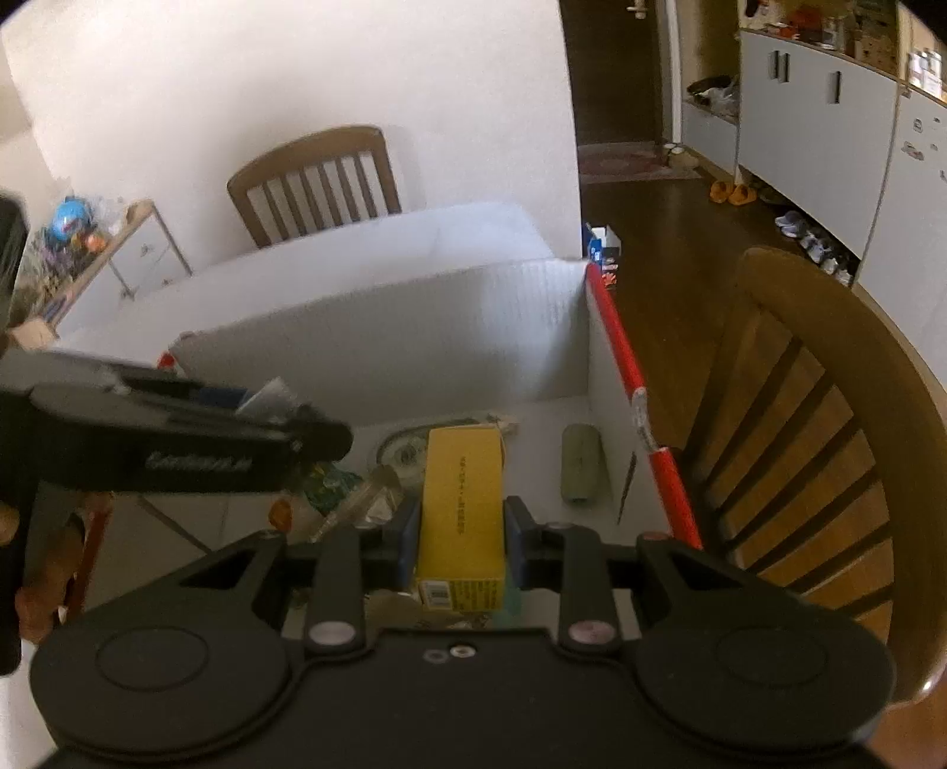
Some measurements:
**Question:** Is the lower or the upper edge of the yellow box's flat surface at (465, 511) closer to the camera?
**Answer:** the lower edge

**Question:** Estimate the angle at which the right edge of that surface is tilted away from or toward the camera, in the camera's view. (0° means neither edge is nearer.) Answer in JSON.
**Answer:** {"direction": "toward", "degrees": 3}

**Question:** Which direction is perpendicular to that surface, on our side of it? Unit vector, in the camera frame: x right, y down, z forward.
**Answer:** x=-0.04, y=-0.76, z=-0.64

